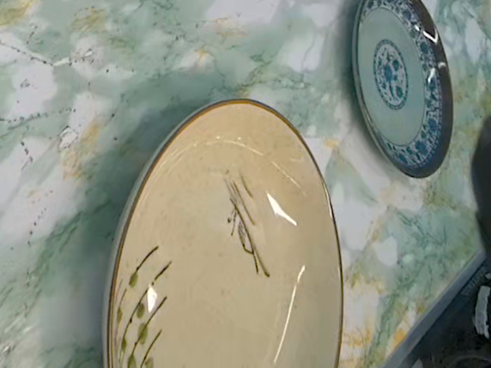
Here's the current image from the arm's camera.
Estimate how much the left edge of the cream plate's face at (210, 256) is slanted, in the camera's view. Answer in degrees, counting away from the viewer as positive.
-43

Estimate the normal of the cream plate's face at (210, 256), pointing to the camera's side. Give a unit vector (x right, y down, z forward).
x=0.72, y=0.07, z=-0.69

